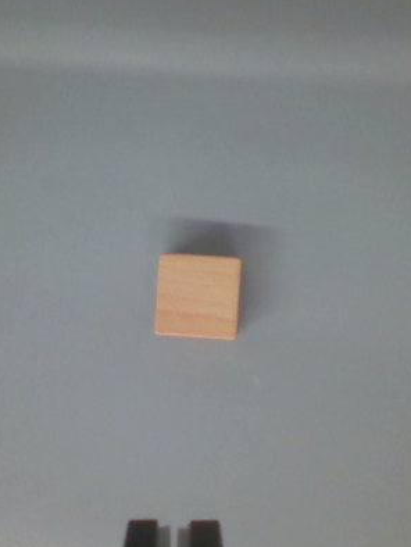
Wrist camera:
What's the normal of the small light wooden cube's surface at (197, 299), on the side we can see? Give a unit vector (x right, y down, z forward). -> (-0.02, -0.03, -1.00)
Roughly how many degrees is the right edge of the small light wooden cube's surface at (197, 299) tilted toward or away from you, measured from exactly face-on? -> 2° toward.
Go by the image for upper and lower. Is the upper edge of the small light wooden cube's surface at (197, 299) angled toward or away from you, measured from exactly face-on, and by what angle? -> 0°.
